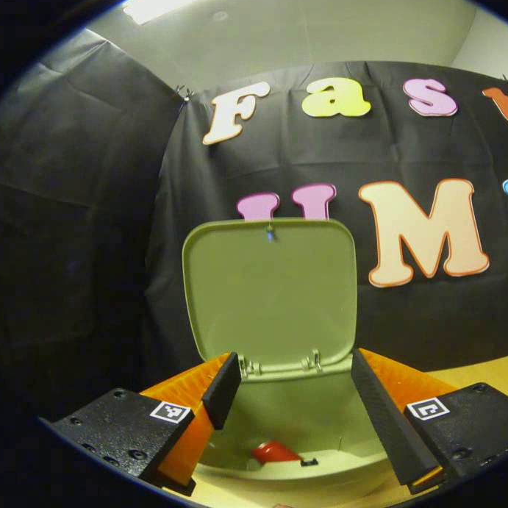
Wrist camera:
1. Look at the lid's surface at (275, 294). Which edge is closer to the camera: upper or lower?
upper
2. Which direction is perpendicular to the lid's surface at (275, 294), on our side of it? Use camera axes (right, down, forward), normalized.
x=0.00, y=0.08, z=-1.00
